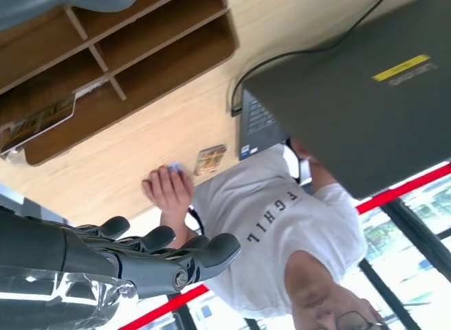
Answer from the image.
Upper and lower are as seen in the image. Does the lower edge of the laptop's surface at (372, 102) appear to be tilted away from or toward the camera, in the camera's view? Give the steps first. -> Normal (right, down, forward): x=-0.08, y=-0.61, z=-0.79
Result: Toward.
